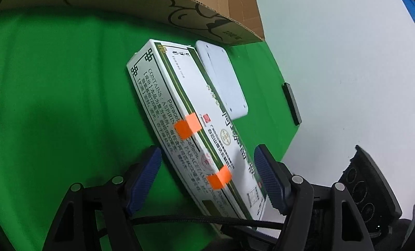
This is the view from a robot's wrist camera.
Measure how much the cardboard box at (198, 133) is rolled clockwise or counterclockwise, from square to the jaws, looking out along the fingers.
30 deg CCW
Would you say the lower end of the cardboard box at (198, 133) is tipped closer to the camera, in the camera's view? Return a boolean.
false
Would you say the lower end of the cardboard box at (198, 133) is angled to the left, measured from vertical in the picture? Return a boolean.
false
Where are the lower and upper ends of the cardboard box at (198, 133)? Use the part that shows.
(252, 224) and (151, 39)
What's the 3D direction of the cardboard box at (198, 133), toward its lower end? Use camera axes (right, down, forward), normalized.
(0.47, 0.88, 0.07)
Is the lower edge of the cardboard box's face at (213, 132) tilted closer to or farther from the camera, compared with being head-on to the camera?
closer
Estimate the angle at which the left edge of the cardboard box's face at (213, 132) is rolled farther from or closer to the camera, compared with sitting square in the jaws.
47 deg closer
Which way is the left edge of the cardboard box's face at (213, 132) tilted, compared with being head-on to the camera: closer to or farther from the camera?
closer
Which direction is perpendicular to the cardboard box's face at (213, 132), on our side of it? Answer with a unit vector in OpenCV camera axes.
(0.74, -0.33, -0.58)
